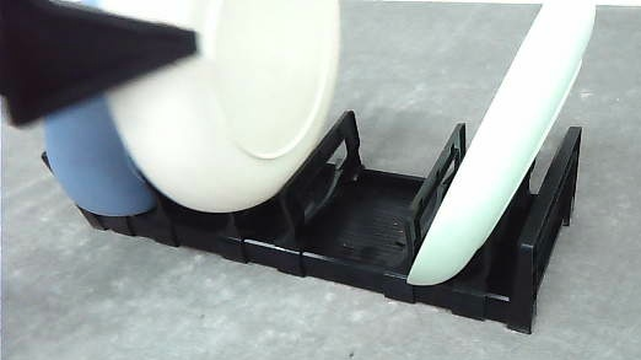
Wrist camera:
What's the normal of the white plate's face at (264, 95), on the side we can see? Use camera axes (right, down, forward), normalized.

(0.77, 0.26, -0.58)

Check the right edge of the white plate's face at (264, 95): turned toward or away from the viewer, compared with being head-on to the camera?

Away

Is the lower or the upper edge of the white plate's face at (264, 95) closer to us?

Upper

